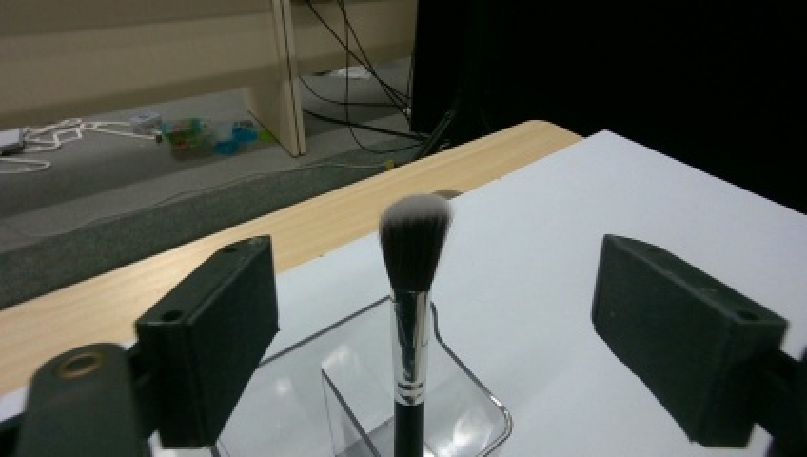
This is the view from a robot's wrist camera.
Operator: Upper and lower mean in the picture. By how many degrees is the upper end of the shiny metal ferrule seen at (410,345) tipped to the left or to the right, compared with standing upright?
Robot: 6 degrees left
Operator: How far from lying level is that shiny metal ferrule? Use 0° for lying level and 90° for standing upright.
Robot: 60 degrees
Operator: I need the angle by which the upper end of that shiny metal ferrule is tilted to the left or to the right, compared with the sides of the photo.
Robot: 2 degrees left
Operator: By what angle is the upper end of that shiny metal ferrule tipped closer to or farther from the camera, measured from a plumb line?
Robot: 29 degrees farther
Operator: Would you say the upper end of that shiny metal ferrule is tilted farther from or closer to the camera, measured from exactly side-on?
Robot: closer
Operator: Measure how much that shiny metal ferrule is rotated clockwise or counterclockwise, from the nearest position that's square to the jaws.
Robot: 2 degrees CCW
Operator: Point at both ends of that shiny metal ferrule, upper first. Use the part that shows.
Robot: (408,290) and (412,404)
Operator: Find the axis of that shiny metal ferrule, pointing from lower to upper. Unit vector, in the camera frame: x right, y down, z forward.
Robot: (-0.04, -0.98, -0.19)
